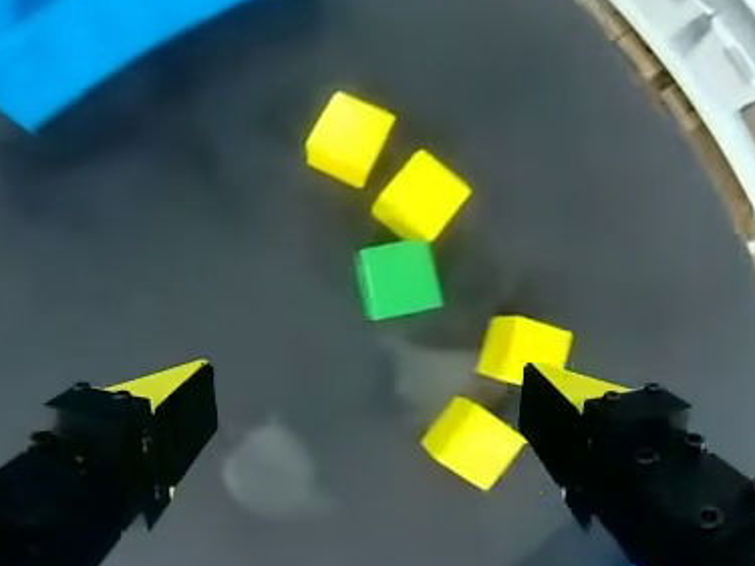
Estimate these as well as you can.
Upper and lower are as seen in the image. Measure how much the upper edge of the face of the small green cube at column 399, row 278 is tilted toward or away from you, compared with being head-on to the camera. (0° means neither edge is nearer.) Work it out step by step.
Normal (right, down, forward): x=0.09, y=-0.08, z=-0.99
Result: away from me by 5°
